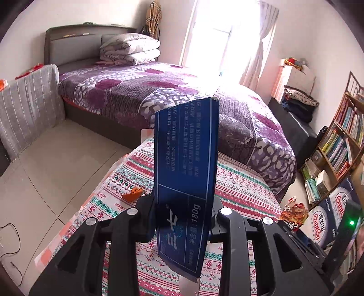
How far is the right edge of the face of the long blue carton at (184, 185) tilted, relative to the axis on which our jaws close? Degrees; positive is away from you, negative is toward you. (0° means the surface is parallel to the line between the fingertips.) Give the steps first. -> Normal (right, down, forward): (-0.61, 0.02, -0.79)
Line between the fingertips: (1.00, 0.01, 0.03)
Result: -40
